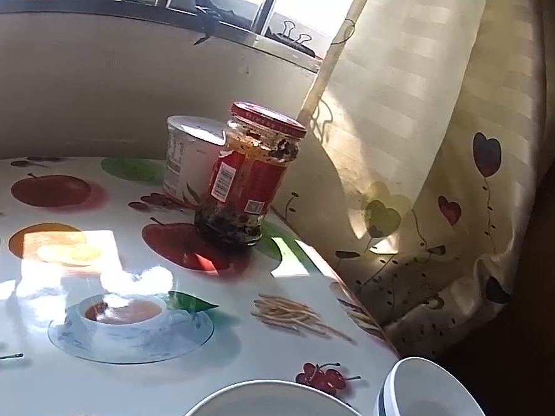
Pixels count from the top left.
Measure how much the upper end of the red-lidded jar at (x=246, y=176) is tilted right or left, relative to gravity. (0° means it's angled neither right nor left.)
2° left
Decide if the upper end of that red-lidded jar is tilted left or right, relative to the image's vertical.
right
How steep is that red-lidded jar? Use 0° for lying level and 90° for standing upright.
88°
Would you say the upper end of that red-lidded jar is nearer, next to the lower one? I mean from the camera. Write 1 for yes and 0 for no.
1
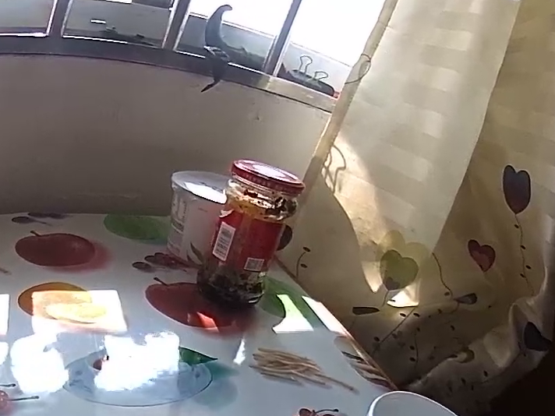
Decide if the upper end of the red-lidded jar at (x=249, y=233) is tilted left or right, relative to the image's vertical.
right
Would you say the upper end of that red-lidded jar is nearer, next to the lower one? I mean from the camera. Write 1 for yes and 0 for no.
1
